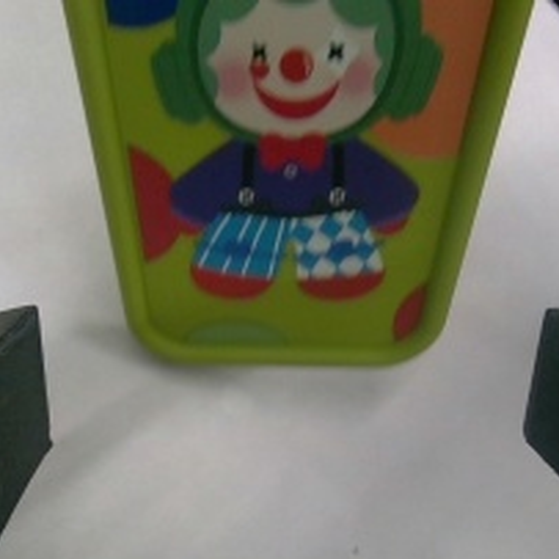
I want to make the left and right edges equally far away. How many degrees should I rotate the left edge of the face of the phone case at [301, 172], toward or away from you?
Turn it 4° away from me

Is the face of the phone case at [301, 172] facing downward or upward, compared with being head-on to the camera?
Down

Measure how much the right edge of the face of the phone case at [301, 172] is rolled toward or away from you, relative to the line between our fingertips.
2° toward

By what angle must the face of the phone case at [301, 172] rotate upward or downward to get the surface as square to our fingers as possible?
Turn it 22° up

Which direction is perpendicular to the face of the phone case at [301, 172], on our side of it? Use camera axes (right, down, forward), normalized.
[0.03, 0.58, -0.81]

